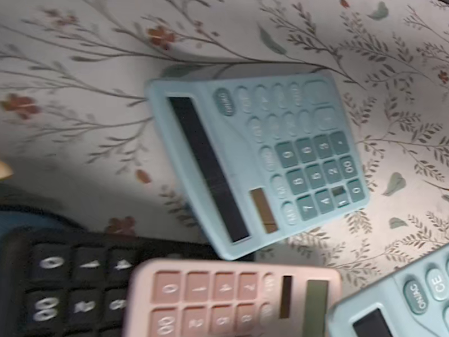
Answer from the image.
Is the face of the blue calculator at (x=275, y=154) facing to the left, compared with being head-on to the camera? no
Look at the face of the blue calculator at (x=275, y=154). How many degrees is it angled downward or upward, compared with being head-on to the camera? 12° upward
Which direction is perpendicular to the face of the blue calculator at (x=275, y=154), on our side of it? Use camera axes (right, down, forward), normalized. x=0.29, y=-0.17, z=-0.94
